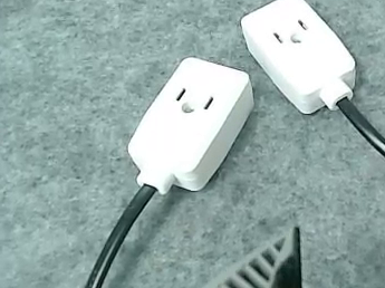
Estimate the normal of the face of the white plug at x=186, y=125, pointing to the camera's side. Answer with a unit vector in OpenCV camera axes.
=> (-0.26, -0.43, -0.86)
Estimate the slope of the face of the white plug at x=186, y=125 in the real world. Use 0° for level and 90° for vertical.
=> 3 deg
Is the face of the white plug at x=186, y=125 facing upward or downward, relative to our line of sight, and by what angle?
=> Upward by 29 deg
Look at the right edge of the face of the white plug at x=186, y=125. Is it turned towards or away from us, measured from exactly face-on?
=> Towards us
